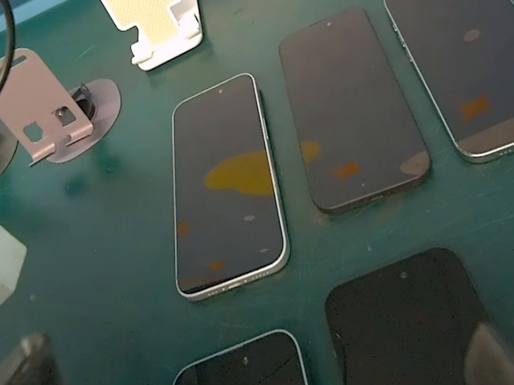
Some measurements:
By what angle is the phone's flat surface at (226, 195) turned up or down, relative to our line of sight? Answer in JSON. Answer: {"direction": "up", "degrees": 32}
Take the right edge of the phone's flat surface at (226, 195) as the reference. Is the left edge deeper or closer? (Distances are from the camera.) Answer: Deeper
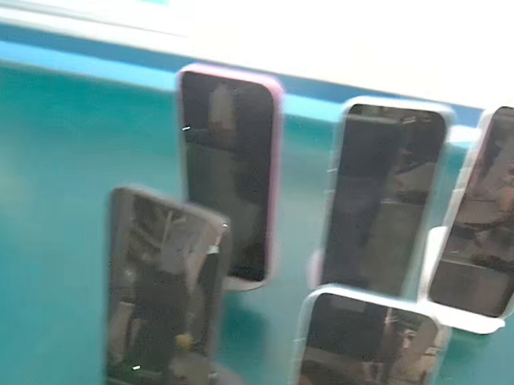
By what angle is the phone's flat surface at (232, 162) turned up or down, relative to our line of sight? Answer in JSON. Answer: {"direction": "down", "degrees": 25}
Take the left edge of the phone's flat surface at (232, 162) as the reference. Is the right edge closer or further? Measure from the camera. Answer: Closer
